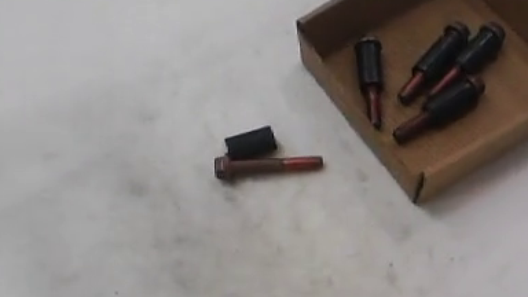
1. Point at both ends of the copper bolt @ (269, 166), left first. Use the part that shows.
(214, 170) and (322, 162)
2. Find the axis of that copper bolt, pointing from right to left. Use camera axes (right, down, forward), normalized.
[-1.00, 0.08, 0.02]
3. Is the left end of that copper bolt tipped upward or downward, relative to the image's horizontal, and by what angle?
Downward by 4°.
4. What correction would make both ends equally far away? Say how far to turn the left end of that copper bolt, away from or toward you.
Turn it toward me by 1°.
